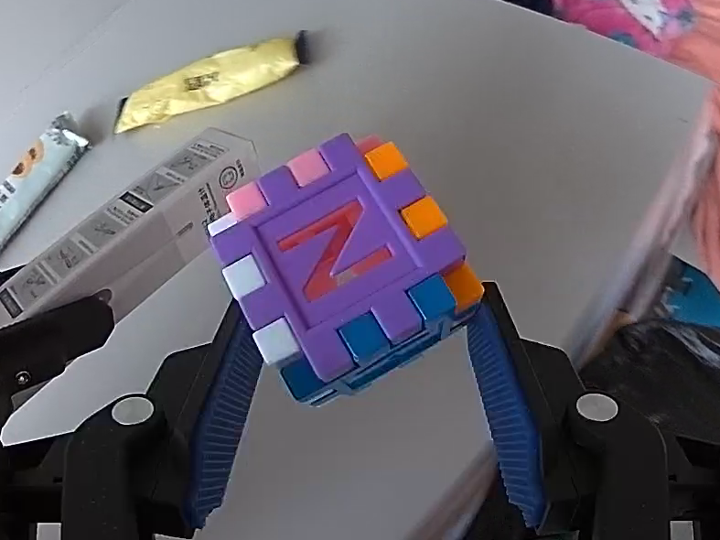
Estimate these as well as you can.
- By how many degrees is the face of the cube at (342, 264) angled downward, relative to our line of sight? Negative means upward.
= -18
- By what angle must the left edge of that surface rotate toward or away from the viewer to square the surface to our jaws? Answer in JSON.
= {"turn": "toward", "degrees": 6}
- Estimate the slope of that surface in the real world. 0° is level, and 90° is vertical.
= 13°
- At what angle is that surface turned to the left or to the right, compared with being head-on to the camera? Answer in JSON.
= {"direction": "left", "degrees": 8}
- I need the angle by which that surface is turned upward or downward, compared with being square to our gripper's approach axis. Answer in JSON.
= {"direction": "up", "degrees": 43}
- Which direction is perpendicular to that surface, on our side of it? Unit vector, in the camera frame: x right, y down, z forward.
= [-0.11, -0.30, -0.95]
